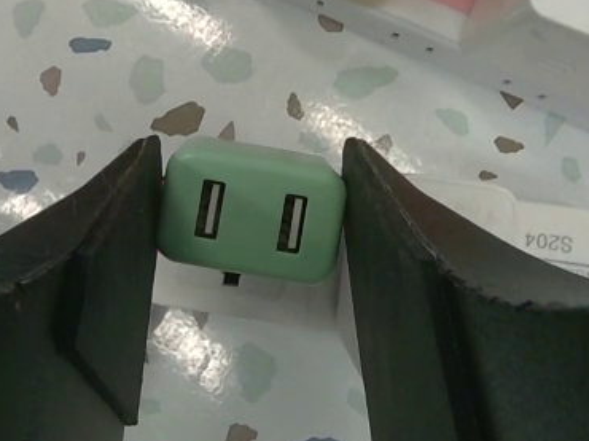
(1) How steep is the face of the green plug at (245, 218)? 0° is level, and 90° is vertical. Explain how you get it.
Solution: Normal (right, down, forward): (0.02, 0.21, -0.98)
Up: (0.03, 0.08, -1.00)
Result: 8 degrees.
